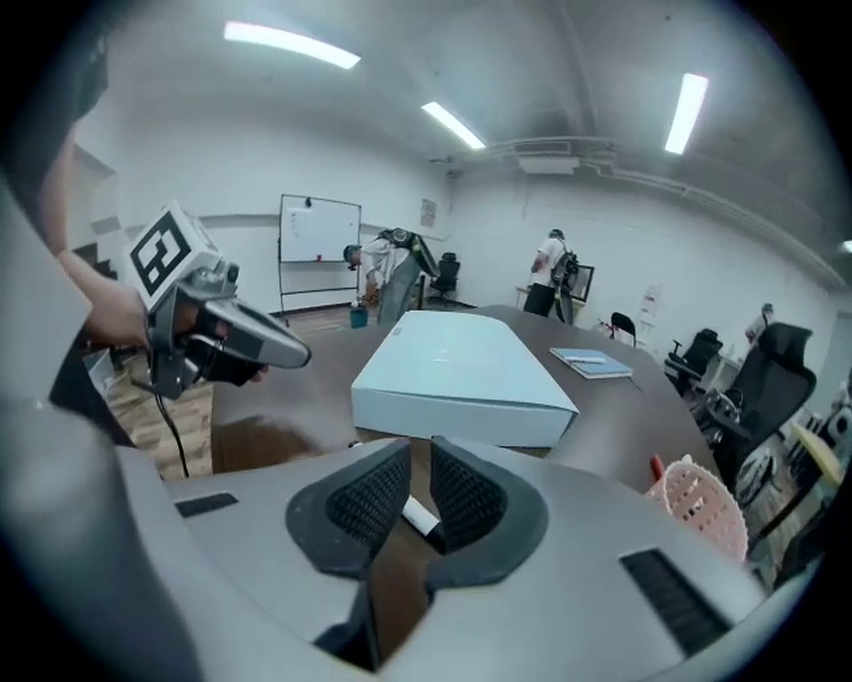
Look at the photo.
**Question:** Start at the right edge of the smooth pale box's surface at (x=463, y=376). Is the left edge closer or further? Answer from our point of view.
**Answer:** closer

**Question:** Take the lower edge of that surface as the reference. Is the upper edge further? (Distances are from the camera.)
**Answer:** yes

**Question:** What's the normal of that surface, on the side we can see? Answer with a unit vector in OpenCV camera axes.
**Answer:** [0.10, -0.92, -0.38]

